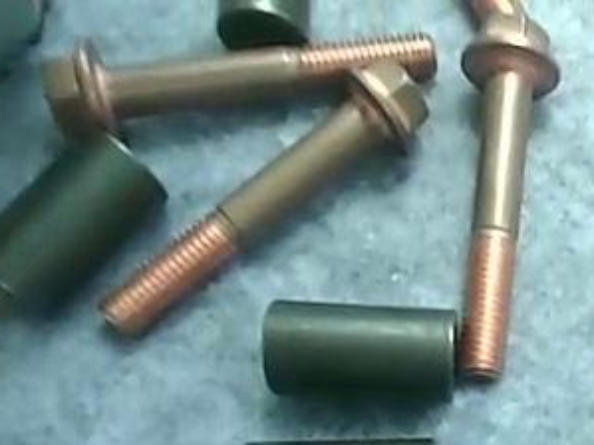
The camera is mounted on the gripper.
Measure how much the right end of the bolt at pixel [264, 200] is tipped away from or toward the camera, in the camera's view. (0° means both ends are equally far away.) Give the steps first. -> Ends: right [413, 81]; left [108, 323]
Axis, left to right (right, down, forward): (0.77, -0.64, 0.09)
Result: Away from the camera by 5°.
